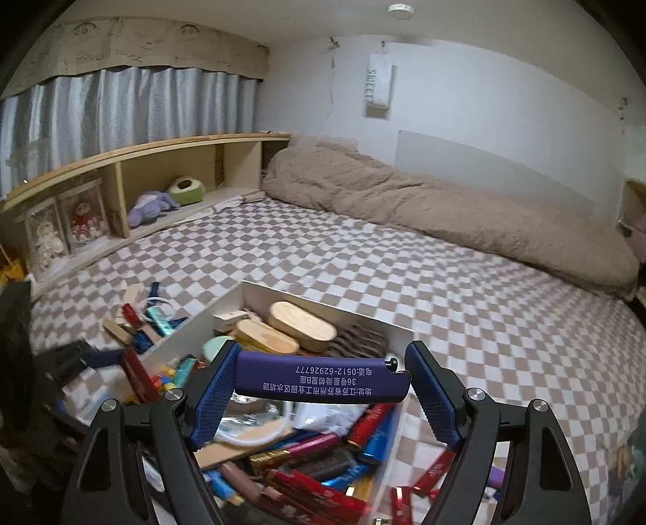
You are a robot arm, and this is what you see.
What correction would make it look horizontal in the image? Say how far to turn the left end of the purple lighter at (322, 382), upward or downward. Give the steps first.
Ends: left (235, 372); right (410, 382)
Result: Turn it downward by 3 degrees
